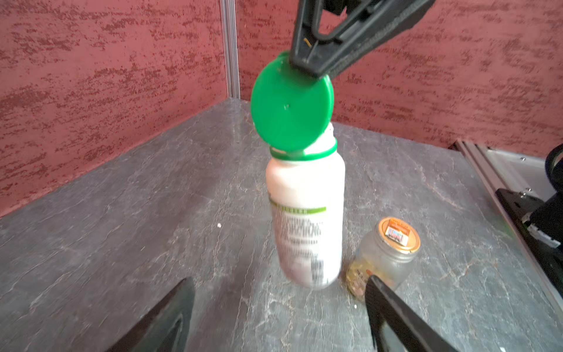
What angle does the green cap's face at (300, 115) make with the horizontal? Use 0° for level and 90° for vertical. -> 70 degrees.
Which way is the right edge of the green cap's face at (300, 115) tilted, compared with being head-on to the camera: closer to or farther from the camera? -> Closer to the camera.
